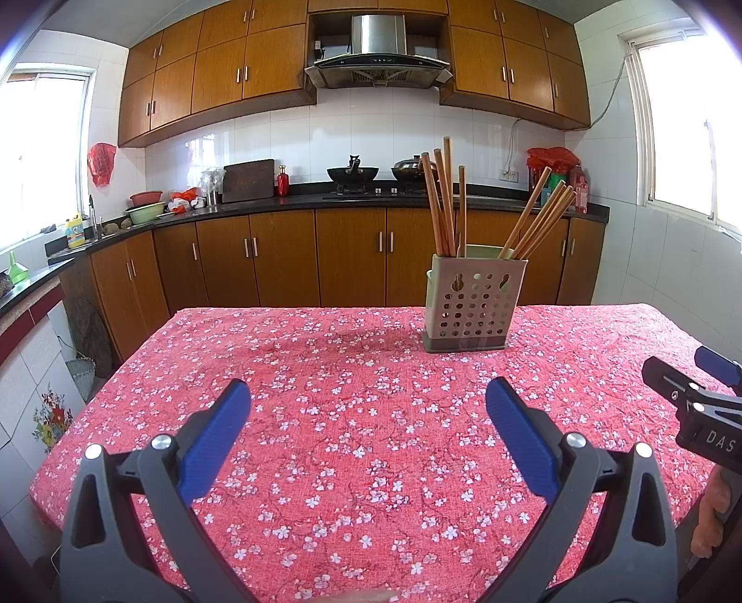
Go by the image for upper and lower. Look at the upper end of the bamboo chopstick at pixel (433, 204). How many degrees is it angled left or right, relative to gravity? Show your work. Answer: Ends: upper (424, 152); lower (440, 256)
Axis, lower to upper (right, down, forward): (-0.26, -0.60, -0.76)
Up: (0.00, -0.92, -0.40)
Result: 10° left
